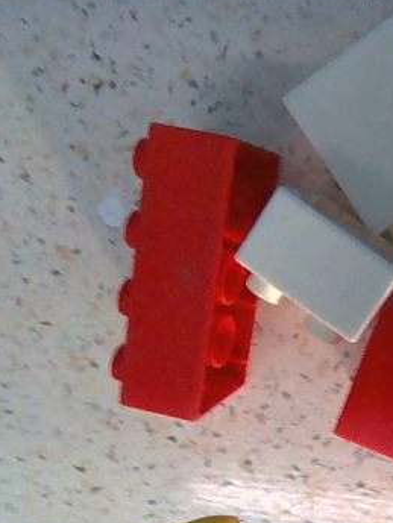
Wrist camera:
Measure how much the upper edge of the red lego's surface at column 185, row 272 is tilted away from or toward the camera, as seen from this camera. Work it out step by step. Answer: Normal (right, down, forward): [-0.44, 0.07, -0.90]
Result: toward the camera by 6°
